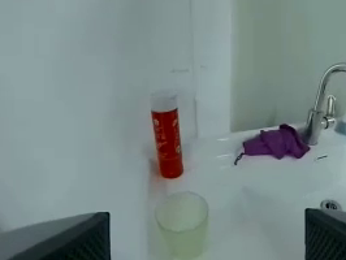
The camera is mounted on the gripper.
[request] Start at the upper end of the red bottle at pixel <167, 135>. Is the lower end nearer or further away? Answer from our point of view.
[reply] further away
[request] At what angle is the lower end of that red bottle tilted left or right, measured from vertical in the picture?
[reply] right by 5°
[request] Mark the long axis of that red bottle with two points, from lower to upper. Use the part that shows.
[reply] <171, 179> and <164, 92>
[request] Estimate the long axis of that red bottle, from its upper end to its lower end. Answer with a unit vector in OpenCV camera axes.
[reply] [0.06, 0.89, 0.44]
